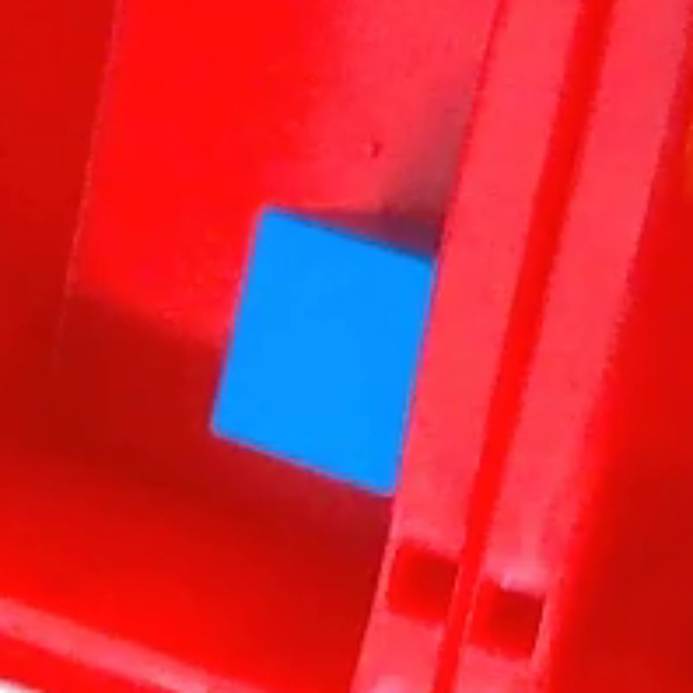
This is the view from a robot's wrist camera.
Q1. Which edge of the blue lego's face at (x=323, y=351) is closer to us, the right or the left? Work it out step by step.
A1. Normal (right, down, forward): (-0.52, 0.06, -0.85)
Result: Right.

